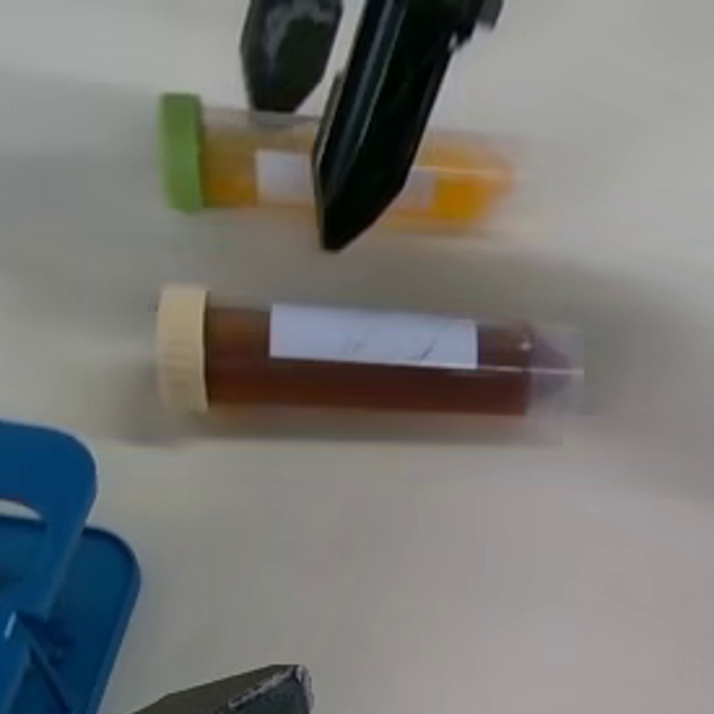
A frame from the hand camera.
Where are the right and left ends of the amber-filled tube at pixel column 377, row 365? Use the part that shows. column 583, row 371 and column 158, row 358
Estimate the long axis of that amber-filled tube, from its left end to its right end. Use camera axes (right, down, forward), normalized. [1.00, 0.01, 0.00]
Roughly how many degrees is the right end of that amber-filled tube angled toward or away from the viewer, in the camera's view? 1° away
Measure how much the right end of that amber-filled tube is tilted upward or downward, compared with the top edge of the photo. 2° down
